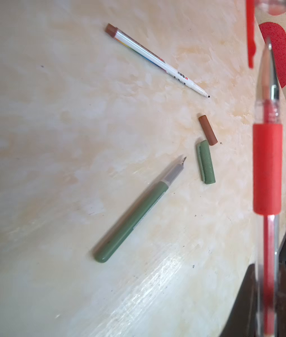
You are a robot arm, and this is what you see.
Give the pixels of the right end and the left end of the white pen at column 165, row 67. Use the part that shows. column 209, row 97 and column 106, row 26
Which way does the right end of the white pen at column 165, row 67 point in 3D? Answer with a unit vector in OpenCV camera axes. x=0.90, y=0.23, z=0.38
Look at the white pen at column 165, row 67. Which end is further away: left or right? the right end
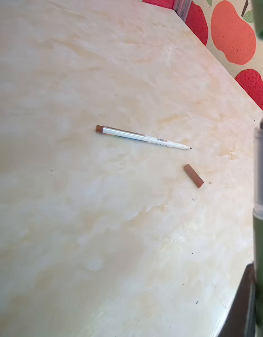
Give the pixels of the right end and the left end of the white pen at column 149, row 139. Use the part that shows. column 191, row 148 and column 95, row 127
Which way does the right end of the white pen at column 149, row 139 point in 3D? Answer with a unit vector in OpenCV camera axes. x=0.98, y=0.15, z=0.09
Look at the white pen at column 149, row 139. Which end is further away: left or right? the right end
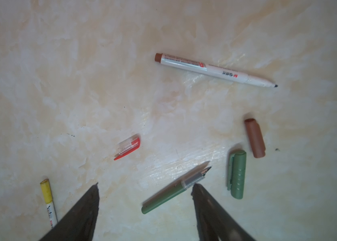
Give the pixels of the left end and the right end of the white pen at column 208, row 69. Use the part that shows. column 155, row 56 and column 277, row 86
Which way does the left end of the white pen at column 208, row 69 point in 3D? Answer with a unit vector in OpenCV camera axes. x=-0.96, y=-0.28, z=-0.04
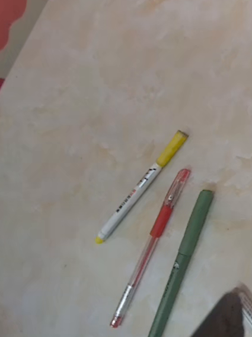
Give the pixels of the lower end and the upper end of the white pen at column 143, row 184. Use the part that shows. column 96, row 243 and column 184, row 132
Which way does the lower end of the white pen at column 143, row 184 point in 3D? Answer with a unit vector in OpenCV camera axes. x=-0.55, y=0.73, z=0.40
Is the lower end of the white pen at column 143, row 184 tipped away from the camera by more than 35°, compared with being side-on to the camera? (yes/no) no
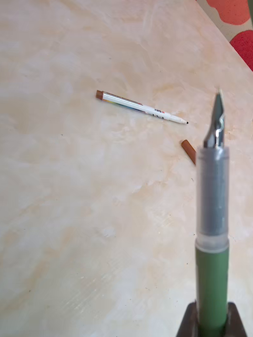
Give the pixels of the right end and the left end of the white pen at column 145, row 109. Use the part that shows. column 188, row 123 and column 96, row 93
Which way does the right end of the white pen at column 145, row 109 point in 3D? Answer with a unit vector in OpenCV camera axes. x=0.97, y=0.15, z=0.19
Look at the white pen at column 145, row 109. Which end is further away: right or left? the right end
